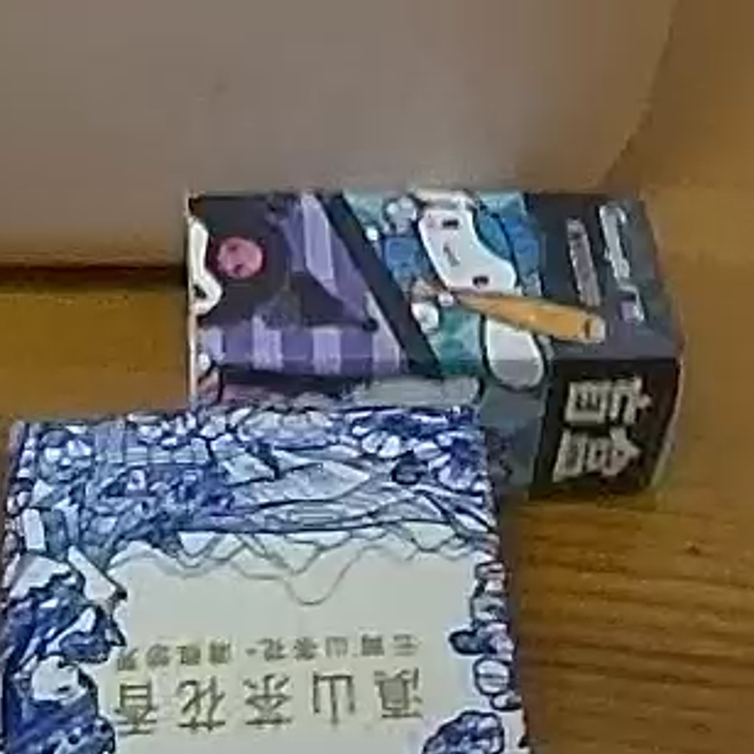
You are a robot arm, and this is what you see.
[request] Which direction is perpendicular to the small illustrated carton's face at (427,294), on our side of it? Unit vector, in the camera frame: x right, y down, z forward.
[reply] (0.08, -0.58, -0.81)
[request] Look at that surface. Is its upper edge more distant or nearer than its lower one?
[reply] more distant
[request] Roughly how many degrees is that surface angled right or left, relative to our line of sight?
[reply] right by 7 degrees
